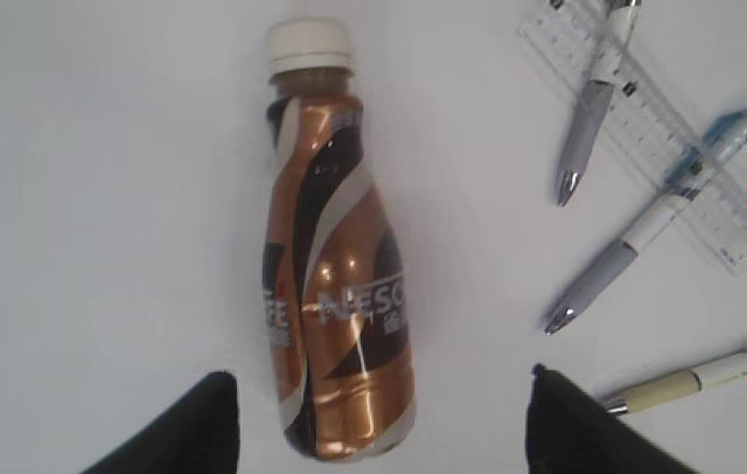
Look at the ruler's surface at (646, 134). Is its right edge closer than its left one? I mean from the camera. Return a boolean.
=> false
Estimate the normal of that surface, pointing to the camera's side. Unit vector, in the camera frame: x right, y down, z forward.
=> x=0.08, y=0.24, z=-0.97
